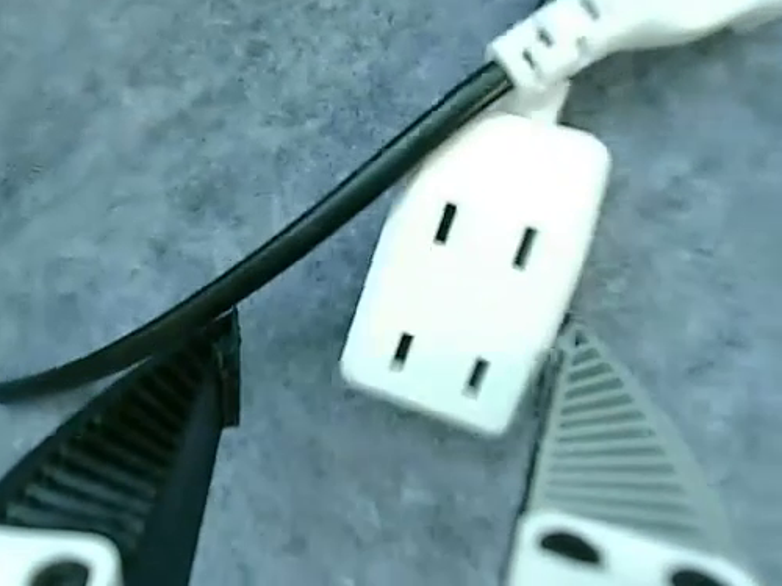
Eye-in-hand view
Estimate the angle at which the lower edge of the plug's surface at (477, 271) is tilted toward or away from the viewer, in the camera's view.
away by 12 degrees
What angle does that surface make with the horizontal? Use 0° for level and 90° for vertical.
8 degrees
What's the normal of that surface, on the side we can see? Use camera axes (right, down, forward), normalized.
x=-0.11, y=0.23, z=-0.97
